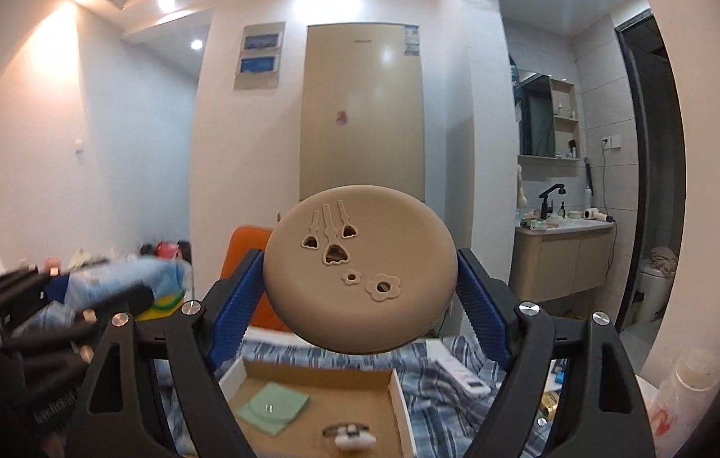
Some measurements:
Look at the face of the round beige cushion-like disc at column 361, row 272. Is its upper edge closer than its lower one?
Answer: no
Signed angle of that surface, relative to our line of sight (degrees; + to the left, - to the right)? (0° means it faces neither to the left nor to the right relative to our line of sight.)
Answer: 3
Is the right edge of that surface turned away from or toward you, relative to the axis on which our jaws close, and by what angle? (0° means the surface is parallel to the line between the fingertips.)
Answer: toward by 3 degrees
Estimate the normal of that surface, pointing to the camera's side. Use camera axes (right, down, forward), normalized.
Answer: [-0.05, -0.64, -0.76]
